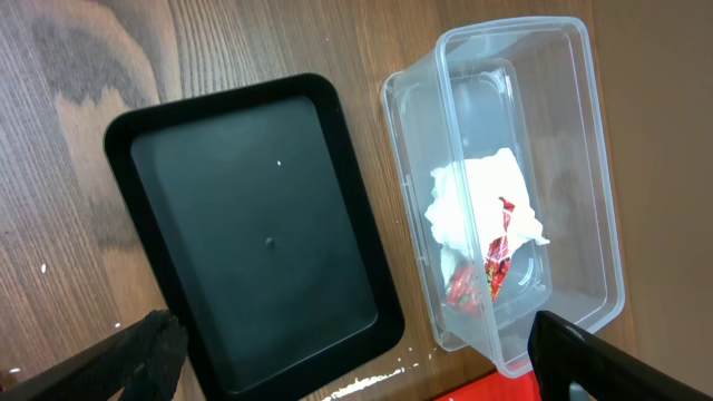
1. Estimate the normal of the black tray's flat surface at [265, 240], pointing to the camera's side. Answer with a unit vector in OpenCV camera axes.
x=0.38, y=0.03, z=-0.92
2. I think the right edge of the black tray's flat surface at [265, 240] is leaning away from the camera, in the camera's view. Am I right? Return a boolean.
true
